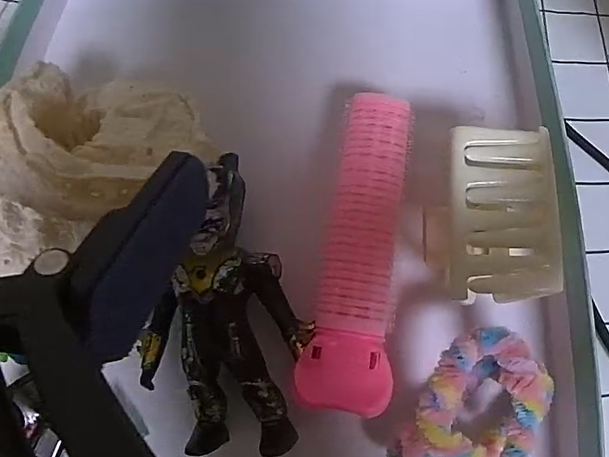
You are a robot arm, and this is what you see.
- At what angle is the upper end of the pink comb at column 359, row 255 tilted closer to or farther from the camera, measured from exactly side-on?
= 14 degrees farther
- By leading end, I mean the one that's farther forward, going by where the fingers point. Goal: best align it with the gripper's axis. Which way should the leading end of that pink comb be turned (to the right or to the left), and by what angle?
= Turn it 7 degrees left
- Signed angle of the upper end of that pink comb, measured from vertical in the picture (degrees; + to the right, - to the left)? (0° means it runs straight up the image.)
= 8
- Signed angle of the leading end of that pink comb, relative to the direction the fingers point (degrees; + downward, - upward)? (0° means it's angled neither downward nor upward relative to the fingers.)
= -34
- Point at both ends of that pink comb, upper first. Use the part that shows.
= column 382, row 94 and column 337, row 413
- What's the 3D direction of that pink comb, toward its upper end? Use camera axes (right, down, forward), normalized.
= [0.19, -0.95, 0.24]
